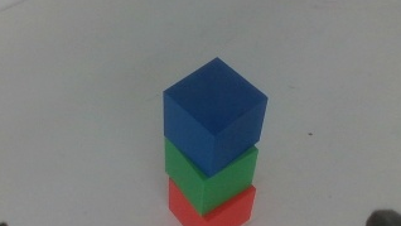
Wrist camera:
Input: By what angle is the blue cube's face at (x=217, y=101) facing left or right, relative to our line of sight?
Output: 2° right
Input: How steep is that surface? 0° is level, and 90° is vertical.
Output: 3°
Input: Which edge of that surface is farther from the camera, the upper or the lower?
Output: Upper
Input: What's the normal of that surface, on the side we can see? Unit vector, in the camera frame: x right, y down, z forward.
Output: [0.00, -0.59, -0.81]
